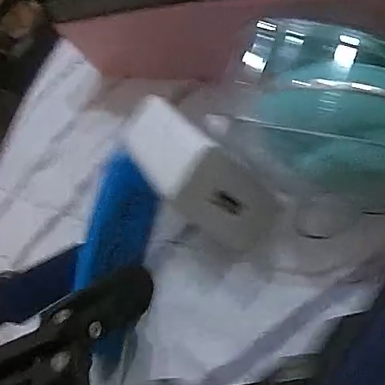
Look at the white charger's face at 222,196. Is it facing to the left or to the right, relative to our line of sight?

Right

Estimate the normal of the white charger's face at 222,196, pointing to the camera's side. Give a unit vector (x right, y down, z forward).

(0.37, 0.40, -0.84)

